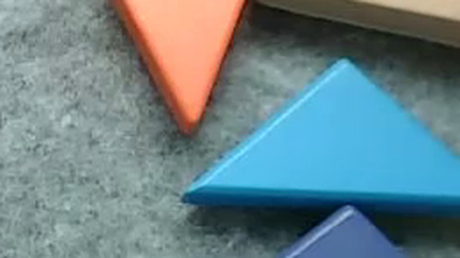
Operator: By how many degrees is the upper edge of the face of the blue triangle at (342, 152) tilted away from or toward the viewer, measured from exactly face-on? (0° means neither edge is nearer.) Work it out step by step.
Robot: Normal (right, down, forward): [0.14, -0.32, -0.94]
Result: 17 deg away
